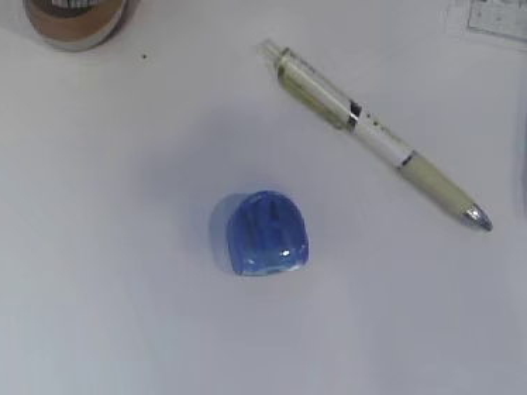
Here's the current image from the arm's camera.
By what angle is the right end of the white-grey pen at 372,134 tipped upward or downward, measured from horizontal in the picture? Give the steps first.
Ends: right 492,228; left 259,46
Result: downward by 38°
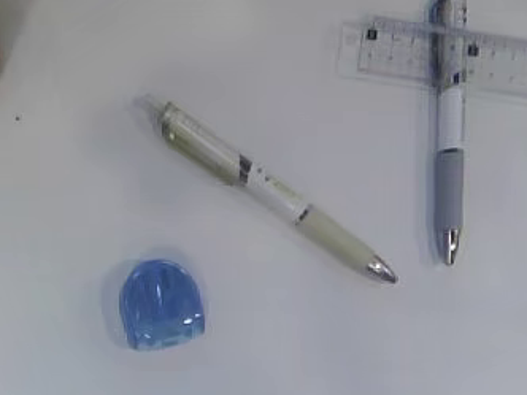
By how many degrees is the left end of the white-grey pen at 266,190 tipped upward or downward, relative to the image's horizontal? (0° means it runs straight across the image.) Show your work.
Ends: left 140,103; right 397,280
Result: upward by 34°
